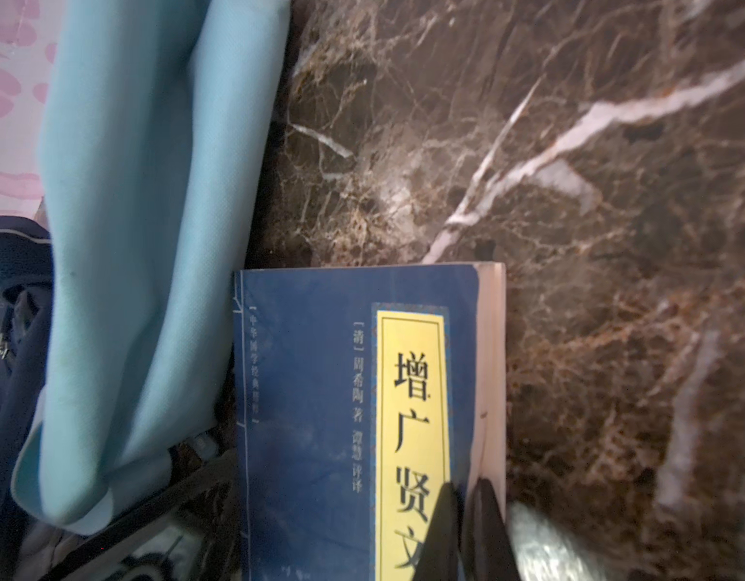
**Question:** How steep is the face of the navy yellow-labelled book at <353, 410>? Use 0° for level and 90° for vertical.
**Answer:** 3 degrees.

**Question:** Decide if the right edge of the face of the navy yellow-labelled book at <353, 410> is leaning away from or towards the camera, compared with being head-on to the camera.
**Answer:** Towards the camera.

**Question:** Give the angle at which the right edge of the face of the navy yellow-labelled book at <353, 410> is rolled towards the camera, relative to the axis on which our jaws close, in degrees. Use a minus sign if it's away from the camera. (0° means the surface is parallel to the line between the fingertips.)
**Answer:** 27

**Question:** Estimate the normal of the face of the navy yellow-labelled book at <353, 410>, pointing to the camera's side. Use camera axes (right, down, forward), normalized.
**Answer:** (-0.66, 0.03, -0.75)

